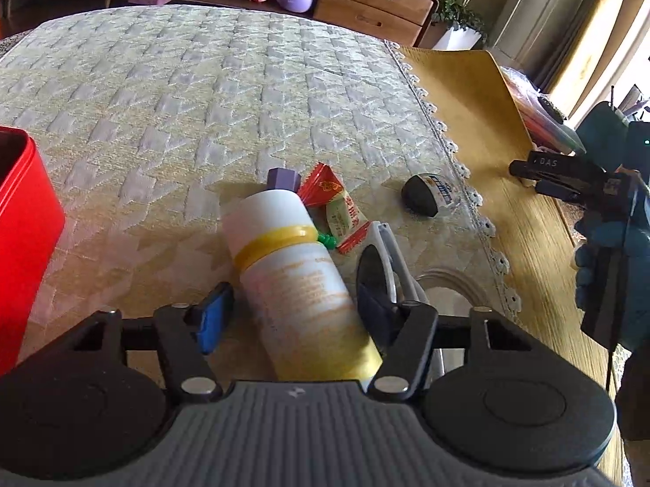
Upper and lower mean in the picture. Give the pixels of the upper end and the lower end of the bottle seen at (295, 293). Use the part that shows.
(251, 191) and (341, 393)
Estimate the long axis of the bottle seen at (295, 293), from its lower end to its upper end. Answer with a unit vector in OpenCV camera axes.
(-0.42, -0.81, 0.40)
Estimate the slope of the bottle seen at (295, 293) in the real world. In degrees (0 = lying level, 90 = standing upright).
2°
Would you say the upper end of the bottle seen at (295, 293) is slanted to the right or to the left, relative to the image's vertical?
left
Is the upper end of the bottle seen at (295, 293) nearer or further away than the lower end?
further away
